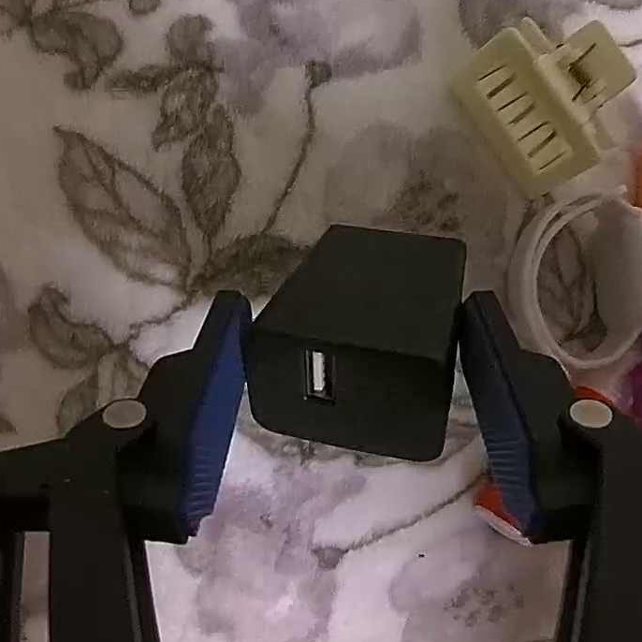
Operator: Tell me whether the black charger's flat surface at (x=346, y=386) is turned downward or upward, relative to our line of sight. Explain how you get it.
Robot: Normal (right, down, forward): [-0.31, 0.58, -0.75]
Result: Down.
